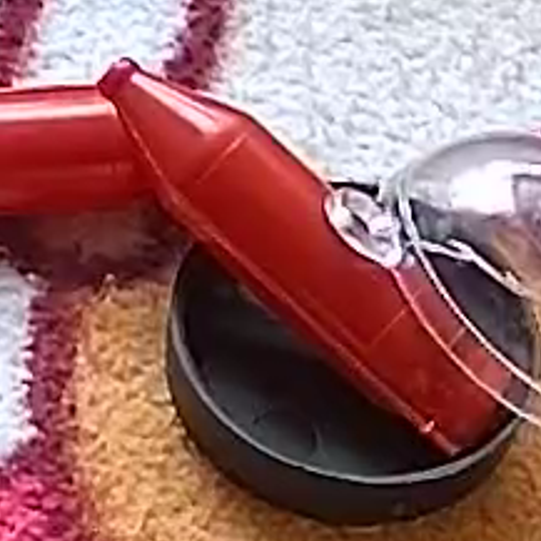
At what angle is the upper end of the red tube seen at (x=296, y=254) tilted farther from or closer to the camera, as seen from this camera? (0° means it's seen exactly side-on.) 7 degrees farther
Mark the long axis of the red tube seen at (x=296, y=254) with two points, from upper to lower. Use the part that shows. (x=111, y=65) and (x=479, y=445)
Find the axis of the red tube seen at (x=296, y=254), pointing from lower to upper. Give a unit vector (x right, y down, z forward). (-0.69, -0.71, 0.13)
